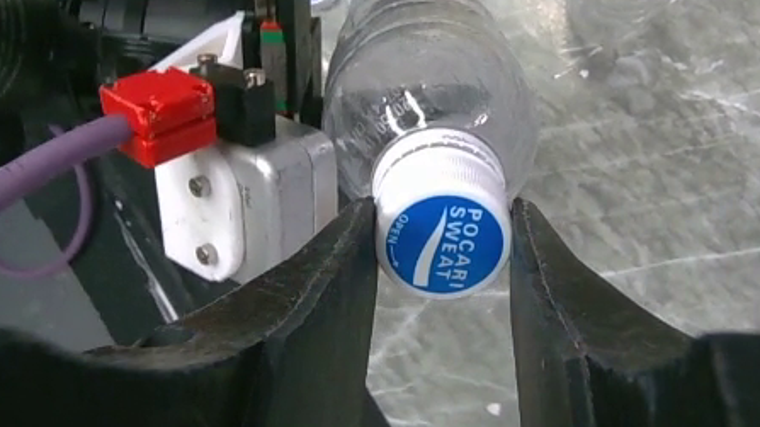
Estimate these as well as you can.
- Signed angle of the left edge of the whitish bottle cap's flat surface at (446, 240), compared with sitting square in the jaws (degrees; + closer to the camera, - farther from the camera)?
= 4
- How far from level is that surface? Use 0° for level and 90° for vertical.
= 27 deg
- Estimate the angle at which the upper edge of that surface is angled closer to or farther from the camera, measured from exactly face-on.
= Closer by 32 deg
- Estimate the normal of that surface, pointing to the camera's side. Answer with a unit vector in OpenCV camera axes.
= x=-0.06, y=0.50, z=-0.86
